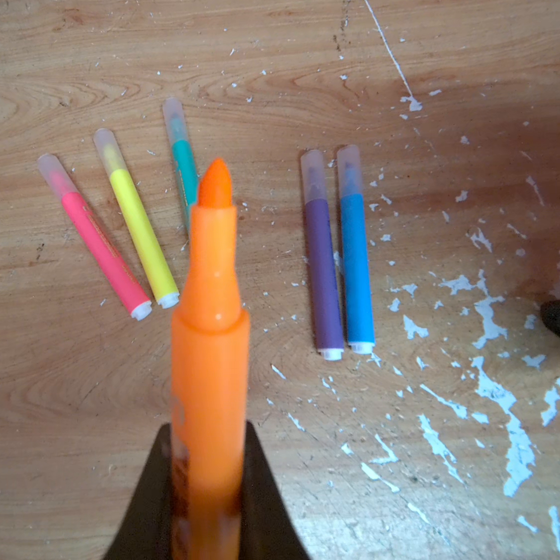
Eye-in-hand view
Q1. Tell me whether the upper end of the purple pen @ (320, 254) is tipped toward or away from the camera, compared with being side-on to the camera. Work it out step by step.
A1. Ends: upper (310, 150); lower (331, 360)
Axis, lower to upper (right, down, forward): (-0.05, -0.98, 0.21)
Result: away

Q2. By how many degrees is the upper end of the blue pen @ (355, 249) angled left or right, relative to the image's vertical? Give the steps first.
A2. Ends: upper (350, 145); lower (360, 353)
Result: 3° left

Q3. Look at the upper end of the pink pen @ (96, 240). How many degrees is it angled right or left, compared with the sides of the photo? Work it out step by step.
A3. Ends: upper (41, 156); lower (146, 316)
Result: 33° left

